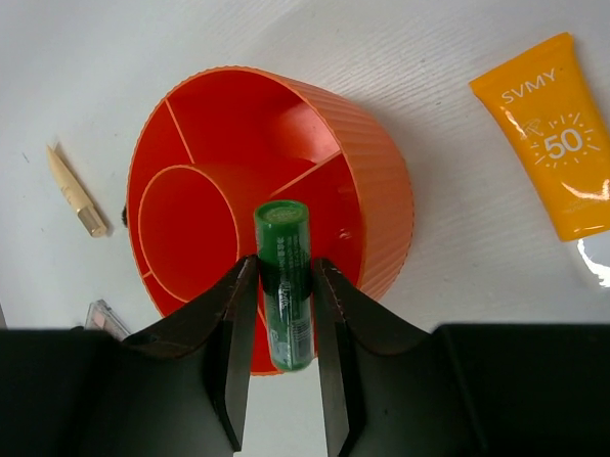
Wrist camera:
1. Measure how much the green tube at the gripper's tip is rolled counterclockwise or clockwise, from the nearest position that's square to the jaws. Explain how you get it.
Ends: upper (279, 200); lower (293, 370)
Axis, lower to upper (right, down, forward): x=-0.05, y=-0.90, z=-0.43
Fingers: x=-0.03, y=-0.78, z=0.62
Result: CCW by 3°
